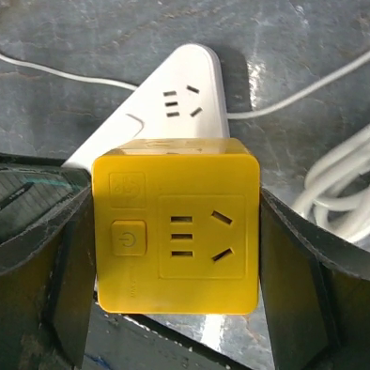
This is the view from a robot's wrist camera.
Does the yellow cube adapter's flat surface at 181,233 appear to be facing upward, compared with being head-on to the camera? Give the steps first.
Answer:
Normal (right, down, forward): (-0.06, 0.15, -0.99)
Result: No
